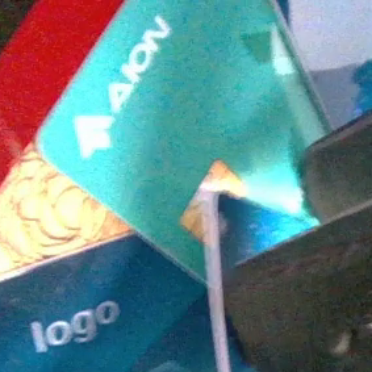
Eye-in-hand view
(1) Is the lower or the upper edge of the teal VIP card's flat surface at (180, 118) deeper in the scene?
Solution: Lower.
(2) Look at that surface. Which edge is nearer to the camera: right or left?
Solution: Left.
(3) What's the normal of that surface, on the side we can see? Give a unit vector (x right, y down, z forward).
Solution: x=0.64, y=0.22, z=-0.74
